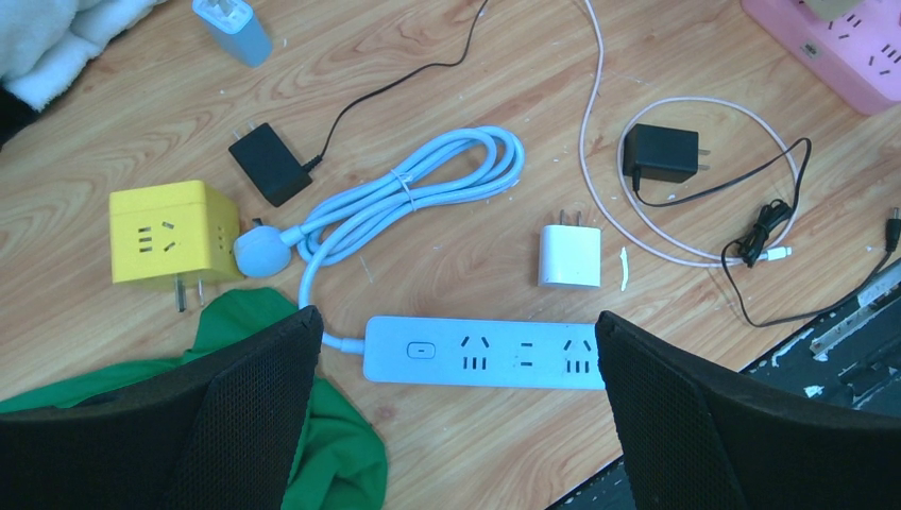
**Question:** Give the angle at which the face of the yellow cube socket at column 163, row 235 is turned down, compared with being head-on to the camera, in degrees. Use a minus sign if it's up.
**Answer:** -13

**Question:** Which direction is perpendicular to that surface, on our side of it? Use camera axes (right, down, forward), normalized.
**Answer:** (0.06, -0.17, -0.98)

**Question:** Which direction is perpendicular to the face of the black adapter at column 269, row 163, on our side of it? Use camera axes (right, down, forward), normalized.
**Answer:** (0.03, -0.19, -0.98)

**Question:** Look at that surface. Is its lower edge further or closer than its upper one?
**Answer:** Closer.

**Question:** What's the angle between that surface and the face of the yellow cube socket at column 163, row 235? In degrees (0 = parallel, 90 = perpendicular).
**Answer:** 2°.

